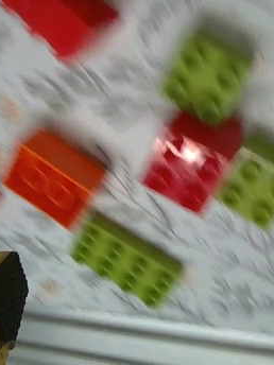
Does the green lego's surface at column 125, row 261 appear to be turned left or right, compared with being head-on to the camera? left
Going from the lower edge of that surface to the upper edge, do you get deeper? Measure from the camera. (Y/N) N
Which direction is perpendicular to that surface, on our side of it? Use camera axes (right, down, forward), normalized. x=-0.31, y=0.44, z=-0.84
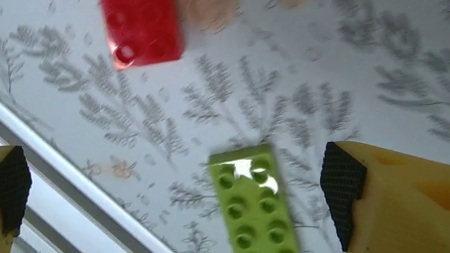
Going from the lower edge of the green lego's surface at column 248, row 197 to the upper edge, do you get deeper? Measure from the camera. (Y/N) N
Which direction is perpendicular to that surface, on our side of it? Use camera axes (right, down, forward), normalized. x=-0.01, y=0.36, z=-0.93
